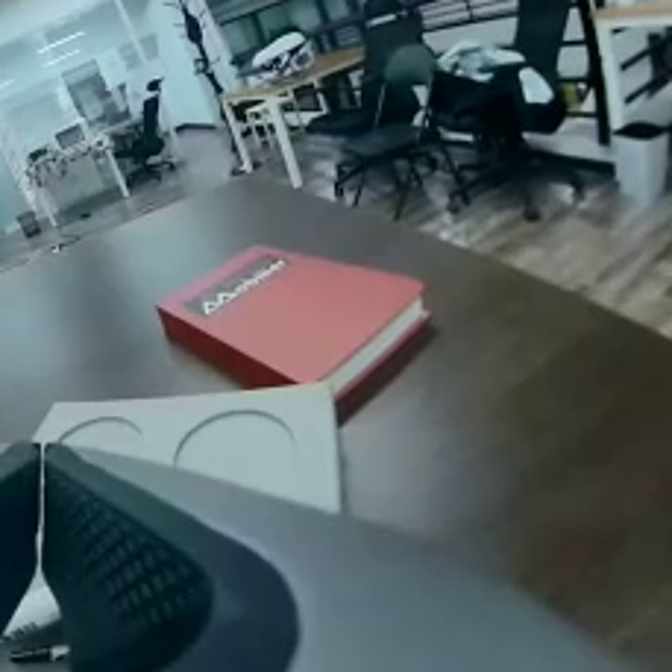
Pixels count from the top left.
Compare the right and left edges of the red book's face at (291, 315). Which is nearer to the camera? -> the right edge
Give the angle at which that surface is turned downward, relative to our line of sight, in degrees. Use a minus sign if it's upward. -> -58
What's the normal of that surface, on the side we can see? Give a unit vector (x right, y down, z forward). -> [-0.13, -0.81, -0.57]
